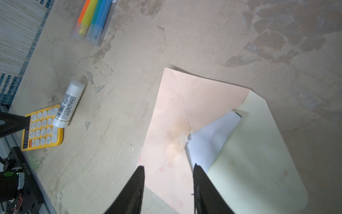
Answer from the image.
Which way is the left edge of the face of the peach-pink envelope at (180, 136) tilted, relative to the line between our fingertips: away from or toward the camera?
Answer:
Away
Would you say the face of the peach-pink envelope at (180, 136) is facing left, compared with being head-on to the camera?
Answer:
Yes
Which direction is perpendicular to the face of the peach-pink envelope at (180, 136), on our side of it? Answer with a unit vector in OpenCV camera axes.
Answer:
(-0.37, -0.12, -0.92)
